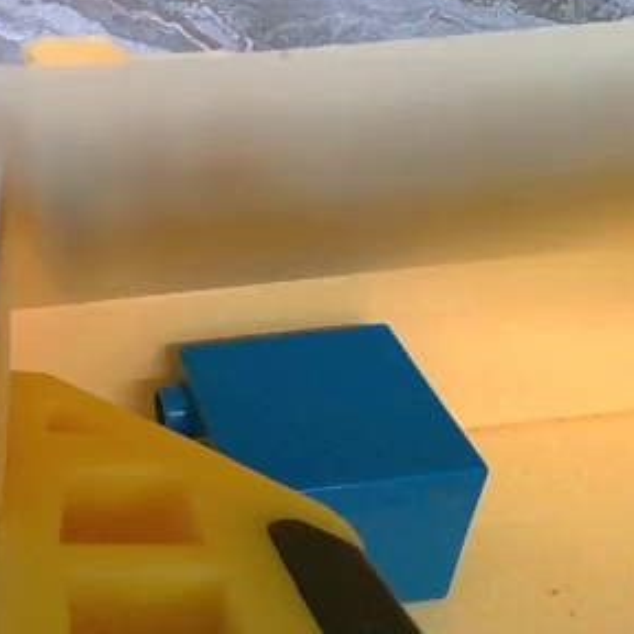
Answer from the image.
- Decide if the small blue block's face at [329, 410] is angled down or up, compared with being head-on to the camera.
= up
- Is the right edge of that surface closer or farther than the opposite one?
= farther
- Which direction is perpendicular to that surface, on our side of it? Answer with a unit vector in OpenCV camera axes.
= x=0.20, y=-0.76, z=-0.63
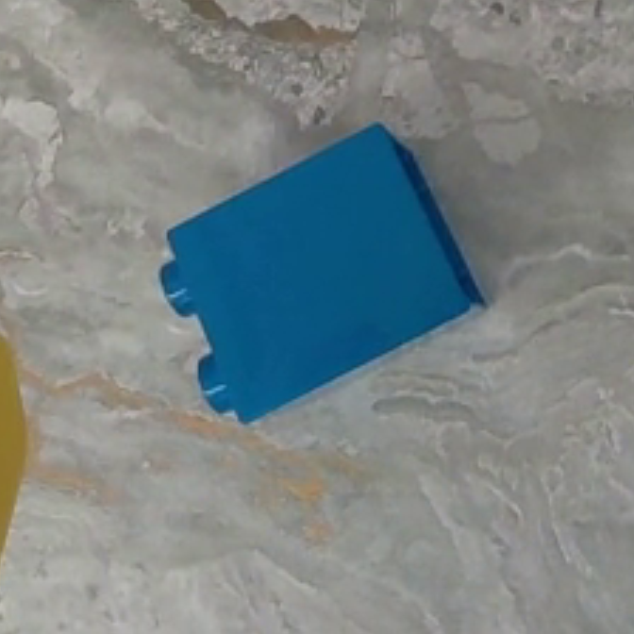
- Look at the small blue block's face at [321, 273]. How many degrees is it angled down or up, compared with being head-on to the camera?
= up by 3 deg
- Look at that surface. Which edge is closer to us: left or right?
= right
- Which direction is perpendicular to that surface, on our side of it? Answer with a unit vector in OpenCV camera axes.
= x=-0.25, y=-0.01, z=-0.97
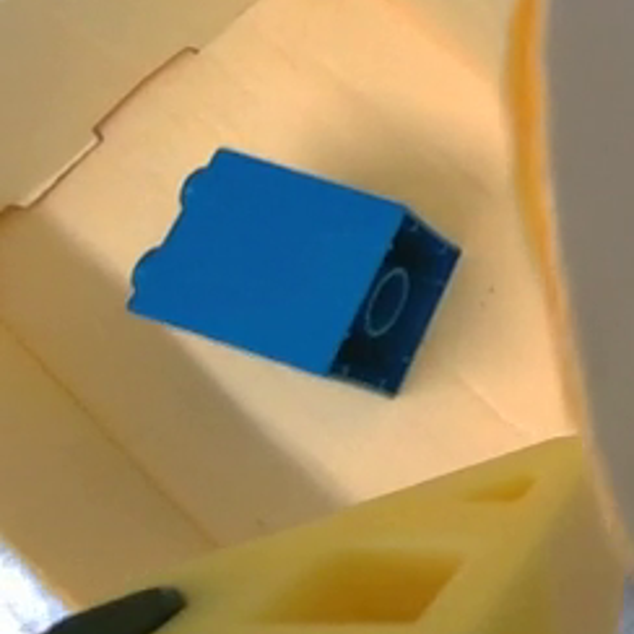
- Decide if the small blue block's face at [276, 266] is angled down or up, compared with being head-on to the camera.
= up
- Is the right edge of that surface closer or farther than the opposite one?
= closer
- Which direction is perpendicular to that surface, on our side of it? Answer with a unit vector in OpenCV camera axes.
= x=-0.40, y=-0.20, z=-0.89
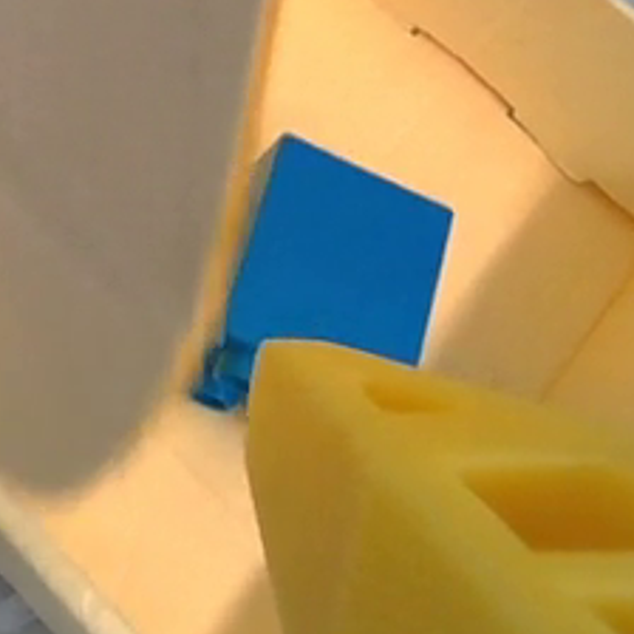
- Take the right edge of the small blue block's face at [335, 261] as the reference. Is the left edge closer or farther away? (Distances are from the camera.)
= closer
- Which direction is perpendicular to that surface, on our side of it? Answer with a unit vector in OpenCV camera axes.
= x=0.40, y=-0.24, z=-0.88
